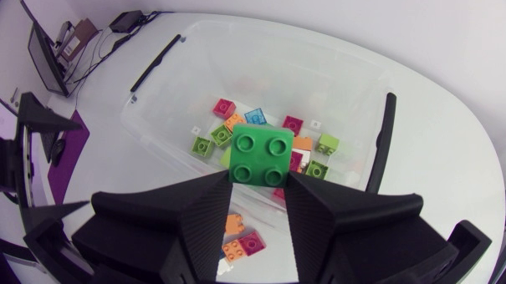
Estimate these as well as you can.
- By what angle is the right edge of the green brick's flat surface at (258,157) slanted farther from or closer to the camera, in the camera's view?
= closer to the camera by 2 degrees
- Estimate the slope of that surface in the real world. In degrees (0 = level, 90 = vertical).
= 28 degrees
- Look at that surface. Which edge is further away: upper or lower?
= the lower edge
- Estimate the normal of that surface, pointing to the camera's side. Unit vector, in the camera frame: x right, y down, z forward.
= [-0.07, 0.13, -0.99]
